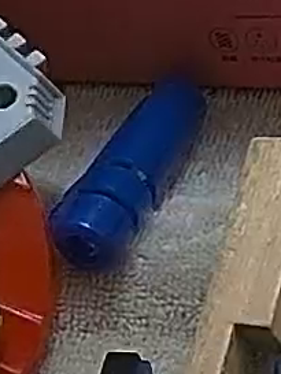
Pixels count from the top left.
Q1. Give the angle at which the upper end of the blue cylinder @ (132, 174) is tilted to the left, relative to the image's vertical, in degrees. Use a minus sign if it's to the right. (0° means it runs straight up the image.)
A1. -35

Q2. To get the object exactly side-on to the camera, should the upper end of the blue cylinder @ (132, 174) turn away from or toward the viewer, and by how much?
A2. Turn it 41 degrees toward the viewer

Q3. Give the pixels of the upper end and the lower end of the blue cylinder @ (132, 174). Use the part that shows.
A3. (194, 85) and (70, 264)

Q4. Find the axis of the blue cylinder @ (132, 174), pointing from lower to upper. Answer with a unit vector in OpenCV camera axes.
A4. [0.43, -0.64, 0.64]

